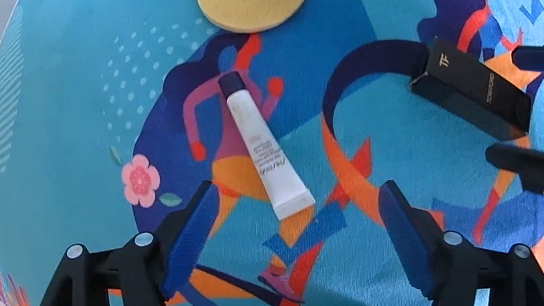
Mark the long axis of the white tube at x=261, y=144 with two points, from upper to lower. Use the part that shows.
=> x=226, y=73 and x=298, y=213
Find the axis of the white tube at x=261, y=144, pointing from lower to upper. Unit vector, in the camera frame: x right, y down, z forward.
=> x=-0.46, y=-0.87, z=0.15
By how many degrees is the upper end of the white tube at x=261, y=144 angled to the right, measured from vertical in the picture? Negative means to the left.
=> -27
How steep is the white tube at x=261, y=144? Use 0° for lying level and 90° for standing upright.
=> 0 deg
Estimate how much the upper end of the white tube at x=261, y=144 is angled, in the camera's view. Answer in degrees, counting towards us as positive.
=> -12
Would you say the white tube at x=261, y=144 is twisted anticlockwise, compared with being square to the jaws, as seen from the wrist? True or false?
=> true
